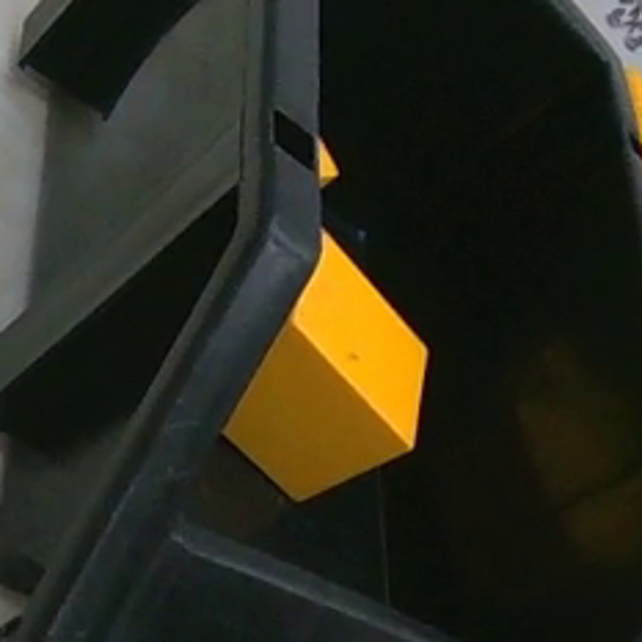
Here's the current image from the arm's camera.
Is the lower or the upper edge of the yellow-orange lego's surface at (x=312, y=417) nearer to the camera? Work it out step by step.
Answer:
Normal (right, down, forward): x=-0.11, y=0.64, z=-0.76
Result: The upper edge
